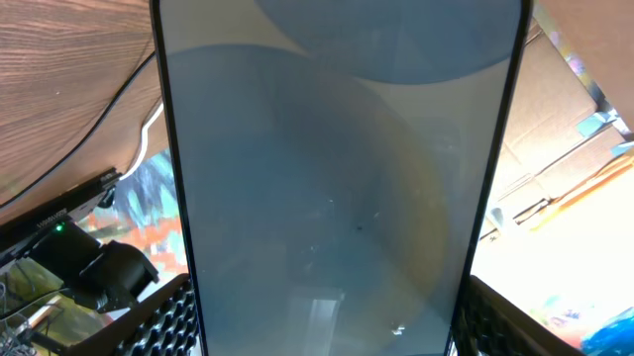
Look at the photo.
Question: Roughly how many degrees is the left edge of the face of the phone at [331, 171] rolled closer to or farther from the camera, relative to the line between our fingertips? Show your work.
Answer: Normal (right, down, forward): x=-0.06, y=0.34, z=-0.94
Line between the fingertips: x=1.00, y=0.01, z=0.00
Result: 3° farther from the camera

